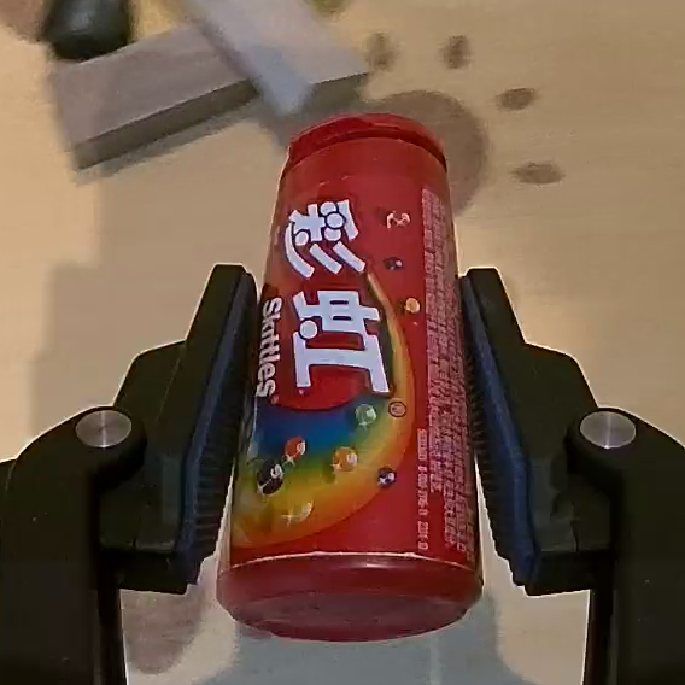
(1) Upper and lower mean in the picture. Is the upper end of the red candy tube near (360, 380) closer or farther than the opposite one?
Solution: Farther.
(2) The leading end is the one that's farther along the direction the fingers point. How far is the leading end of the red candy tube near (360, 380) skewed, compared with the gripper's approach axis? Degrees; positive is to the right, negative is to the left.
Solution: 4
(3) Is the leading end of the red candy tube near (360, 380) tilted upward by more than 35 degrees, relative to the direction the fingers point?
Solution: Nope.
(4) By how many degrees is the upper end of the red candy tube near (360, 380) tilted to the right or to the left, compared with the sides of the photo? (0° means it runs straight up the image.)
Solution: 3 degrees right.
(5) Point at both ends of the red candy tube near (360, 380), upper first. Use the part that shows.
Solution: (372, 114) and (346, 641)
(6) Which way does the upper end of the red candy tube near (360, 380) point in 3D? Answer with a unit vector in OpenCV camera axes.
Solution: x=0.06, y=-0.85, z=0.53
